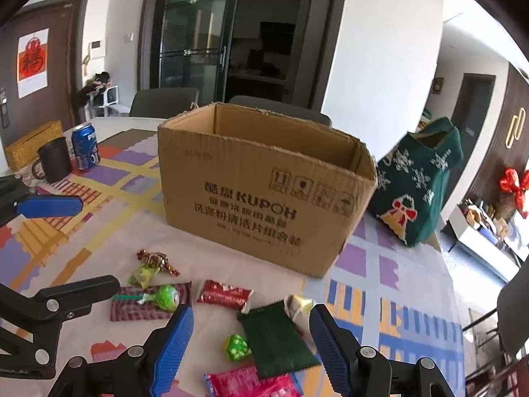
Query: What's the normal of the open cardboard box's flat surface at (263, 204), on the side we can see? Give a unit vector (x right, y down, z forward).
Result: [-0.31, 0.52, -0.80]
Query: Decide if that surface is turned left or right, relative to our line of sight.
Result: Left.
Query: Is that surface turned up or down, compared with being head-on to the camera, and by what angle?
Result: 35° down.
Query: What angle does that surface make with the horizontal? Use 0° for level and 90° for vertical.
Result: 88°.
